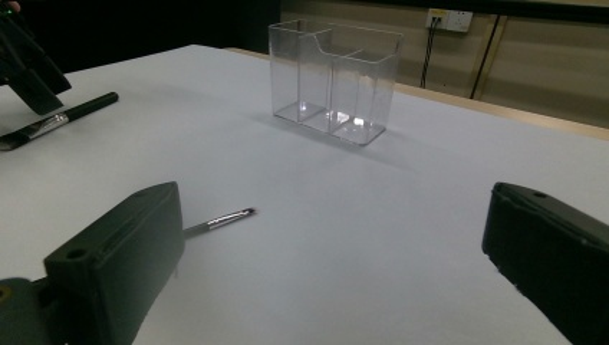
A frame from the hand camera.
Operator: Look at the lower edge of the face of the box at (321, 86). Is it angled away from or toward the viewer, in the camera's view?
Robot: away from the viewer
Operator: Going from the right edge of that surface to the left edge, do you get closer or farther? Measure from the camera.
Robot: farther
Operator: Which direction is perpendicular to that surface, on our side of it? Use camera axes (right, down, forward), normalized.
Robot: x=-0.60, y=0.46, z=-0.65
